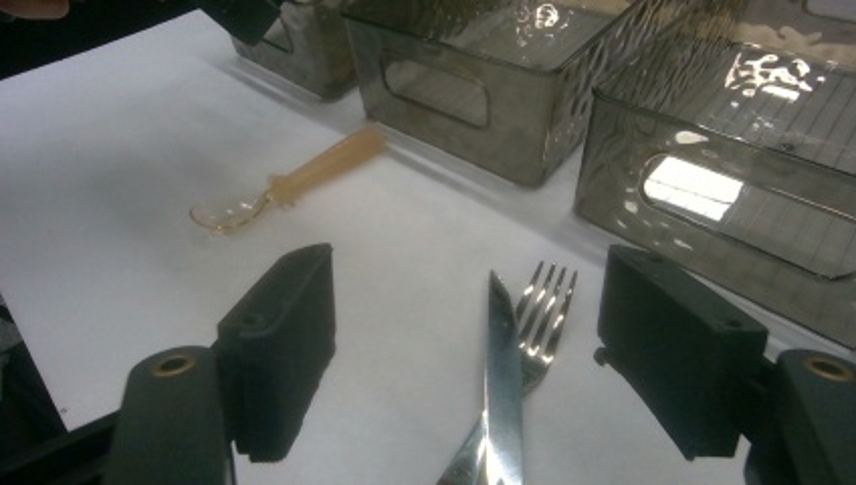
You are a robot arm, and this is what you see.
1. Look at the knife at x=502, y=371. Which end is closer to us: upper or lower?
Lower.
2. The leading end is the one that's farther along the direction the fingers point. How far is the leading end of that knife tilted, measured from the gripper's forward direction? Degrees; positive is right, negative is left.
7
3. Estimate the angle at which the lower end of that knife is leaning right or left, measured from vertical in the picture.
Right by 1 degree.
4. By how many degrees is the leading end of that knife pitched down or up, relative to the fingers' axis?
Up by 32 degrees.
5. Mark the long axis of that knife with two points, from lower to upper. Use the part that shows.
x=503, y=484 and x=501, y=271
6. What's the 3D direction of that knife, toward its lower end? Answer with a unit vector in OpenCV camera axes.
x=-0.10, y=0.75, z=-0.65
